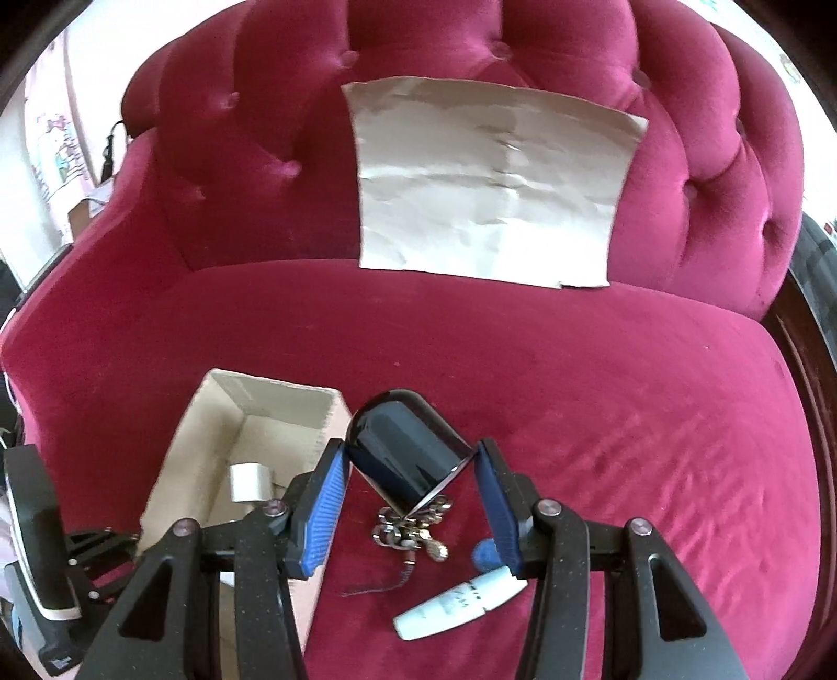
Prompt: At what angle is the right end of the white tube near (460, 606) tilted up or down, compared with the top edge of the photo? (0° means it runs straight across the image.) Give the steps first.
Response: Ends: right (520, 573); left (397, 633)
Result: Up by 26°.

